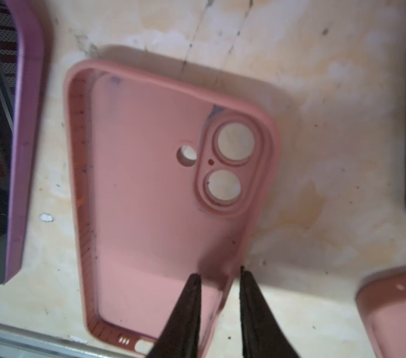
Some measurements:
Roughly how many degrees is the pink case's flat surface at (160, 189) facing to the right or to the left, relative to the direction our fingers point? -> 8° to the left
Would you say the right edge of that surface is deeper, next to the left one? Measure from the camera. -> no
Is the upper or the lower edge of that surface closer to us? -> the upper edge
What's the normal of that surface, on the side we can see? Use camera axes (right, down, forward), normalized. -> x=-0.21, y=0.40, z=-0.89
